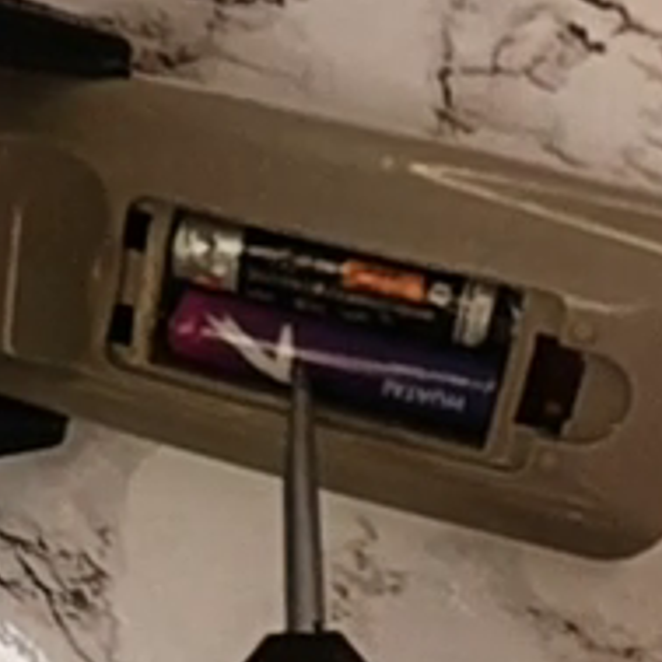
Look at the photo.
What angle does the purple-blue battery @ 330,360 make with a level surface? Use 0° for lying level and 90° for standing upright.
4 deg
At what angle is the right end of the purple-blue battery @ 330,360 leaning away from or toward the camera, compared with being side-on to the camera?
7 deg toward
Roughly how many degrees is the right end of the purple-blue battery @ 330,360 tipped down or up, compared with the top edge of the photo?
15 deg down
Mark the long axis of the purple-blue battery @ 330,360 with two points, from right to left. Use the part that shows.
494,403 and 167,316
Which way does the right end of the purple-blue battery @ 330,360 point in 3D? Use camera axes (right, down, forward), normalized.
(0.96, 0.25, -0.12)
